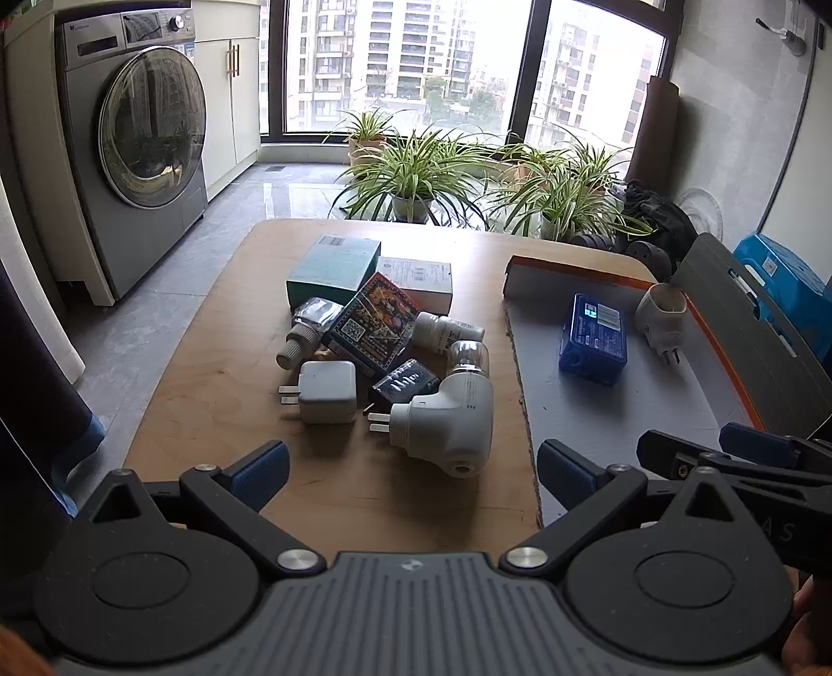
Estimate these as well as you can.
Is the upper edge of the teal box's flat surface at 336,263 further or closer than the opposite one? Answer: further
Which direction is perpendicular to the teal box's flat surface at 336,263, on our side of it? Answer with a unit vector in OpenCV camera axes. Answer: [0.10, -0.73, -0.67]
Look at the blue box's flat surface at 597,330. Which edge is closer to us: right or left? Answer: left
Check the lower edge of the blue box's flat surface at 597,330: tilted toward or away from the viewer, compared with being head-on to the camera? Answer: toward
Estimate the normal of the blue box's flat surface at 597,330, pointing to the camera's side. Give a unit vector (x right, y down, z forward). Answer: [0.07, -0.73, -0.68]
